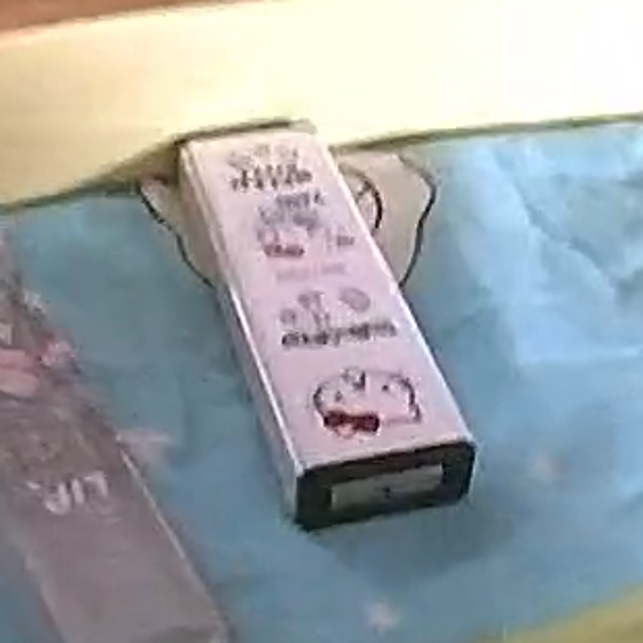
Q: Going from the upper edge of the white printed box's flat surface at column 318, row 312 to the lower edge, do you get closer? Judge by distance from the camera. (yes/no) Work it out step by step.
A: Normal (right, down, forward): (0.08, -0.74, -0.67)
Result: Yes.
